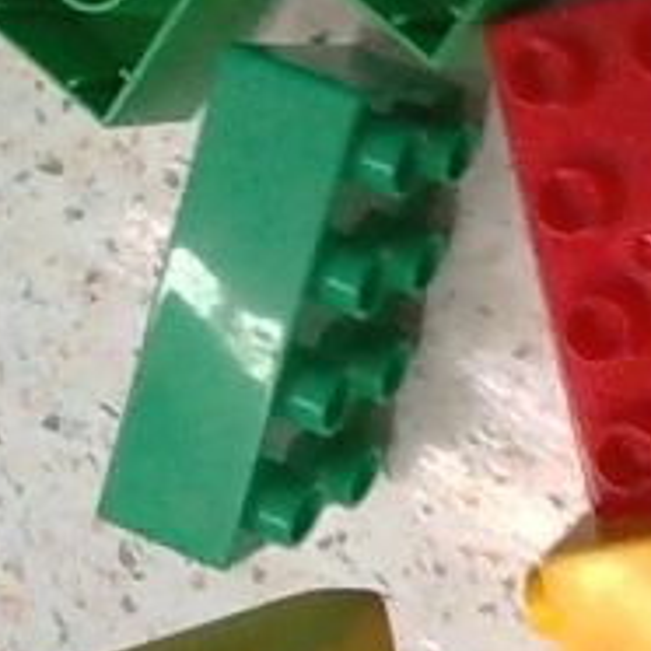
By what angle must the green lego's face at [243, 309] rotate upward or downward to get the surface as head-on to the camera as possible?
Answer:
turn it 11° up
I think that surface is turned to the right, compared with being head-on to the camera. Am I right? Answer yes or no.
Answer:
no
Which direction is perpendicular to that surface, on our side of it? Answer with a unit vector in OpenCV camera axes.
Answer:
[-0.45, 0.18, -0.88]
